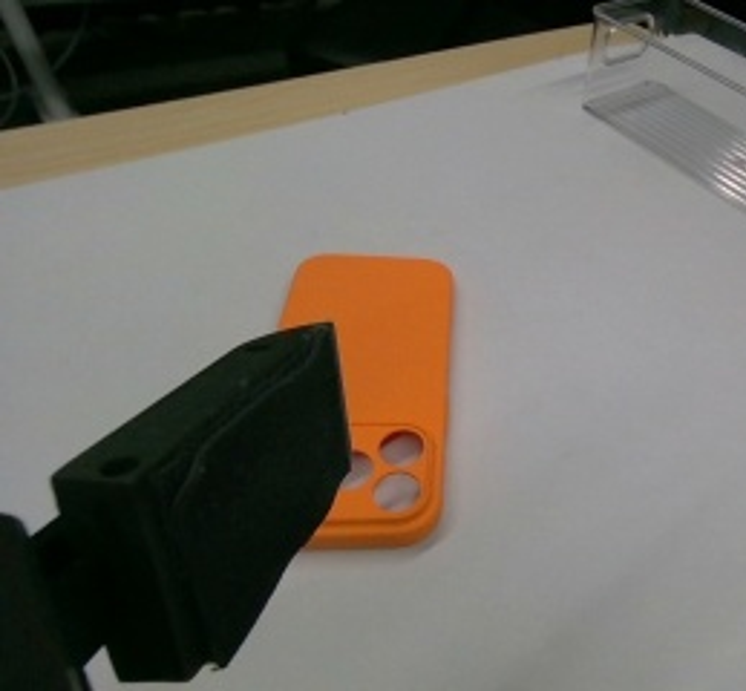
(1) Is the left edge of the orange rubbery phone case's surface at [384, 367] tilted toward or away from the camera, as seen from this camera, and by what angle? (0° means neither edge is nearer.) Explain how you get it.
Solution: Normal (right, down, forward): (-0.08, -0.69, -0.72)
Result: away from the camera by 6°
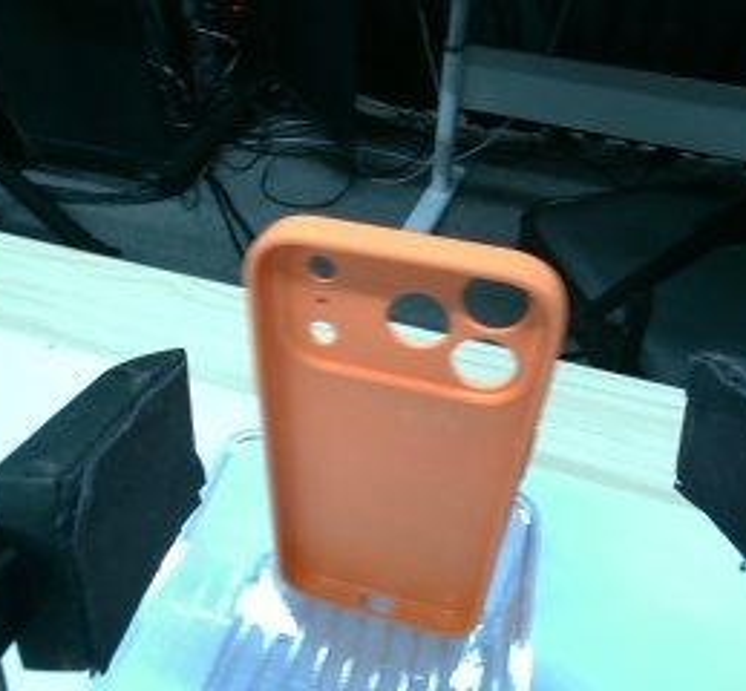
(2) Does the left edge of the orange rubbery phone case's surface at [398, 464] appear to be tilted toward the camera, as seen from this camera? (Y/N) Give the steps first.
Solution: Normal (right, down, forward): (-0.27, 0.59, -0.76)
Result: N
